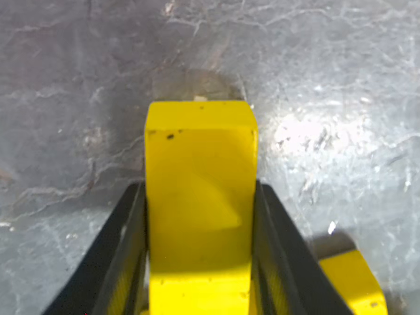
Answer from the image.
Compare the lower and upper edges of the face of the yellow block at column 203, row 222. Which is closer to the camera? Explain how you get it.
Normal (right, down, forward): x=0.04, y=0.54, z=-0.84
Result: upper
